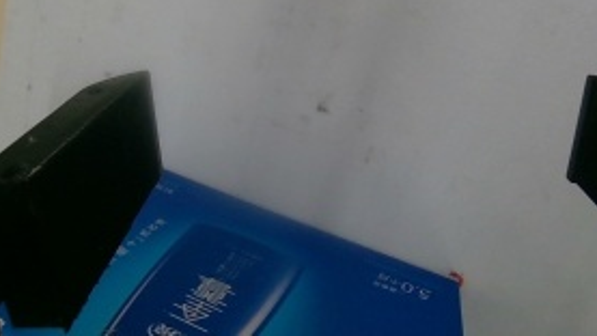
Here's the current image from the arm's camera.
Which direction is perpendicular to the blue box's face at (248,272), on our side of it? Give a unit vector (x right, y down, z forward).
x=0.26, y=-0.89, z=-0.37
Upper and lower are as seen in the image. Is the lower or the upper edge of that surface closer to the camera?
The lower edge
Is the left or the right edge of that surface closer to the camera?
The left edge
